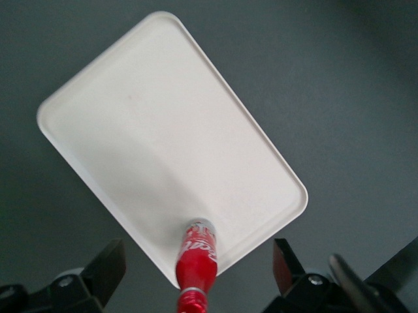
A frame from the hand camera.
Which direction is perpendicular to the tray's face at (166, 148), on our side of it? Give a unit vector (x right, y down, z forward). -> [0.03, 0.09, -1.00]
